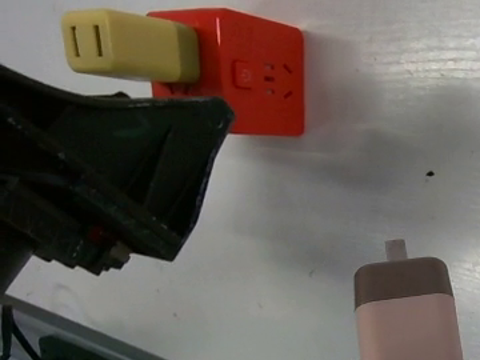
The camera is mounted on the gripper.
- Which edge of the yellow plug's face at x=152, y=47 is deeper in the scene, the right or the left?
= the right edge
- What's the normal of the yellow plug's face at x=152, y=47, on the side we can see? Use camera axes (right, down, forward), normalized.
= (0.59, 0.11, -0.80)
